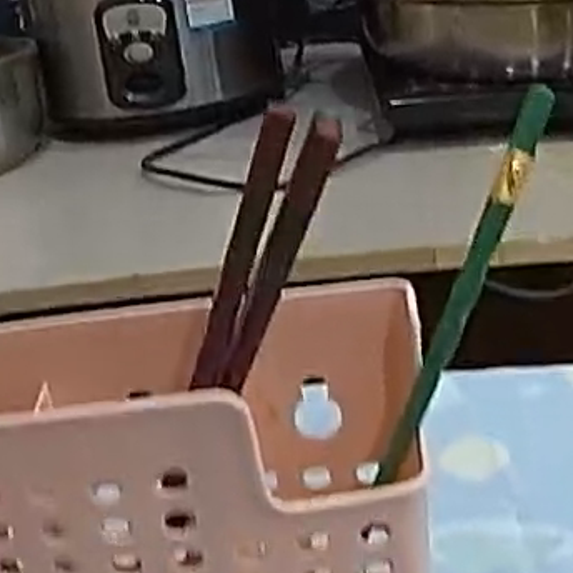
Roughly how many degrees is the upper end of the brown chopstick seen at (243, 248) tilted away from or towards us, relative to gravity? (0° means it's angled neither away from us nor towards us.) towards by 1 deg
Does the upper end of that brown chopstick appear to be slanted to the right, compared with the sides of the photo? yes
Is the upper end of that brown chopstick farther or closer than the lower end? closer
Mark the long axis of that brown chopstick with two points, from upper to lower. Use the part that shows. (283, 105) and (202, 392)
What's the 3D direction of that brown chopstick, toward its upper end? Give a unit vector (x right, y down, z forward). [0.28, -0.89, -0.37]
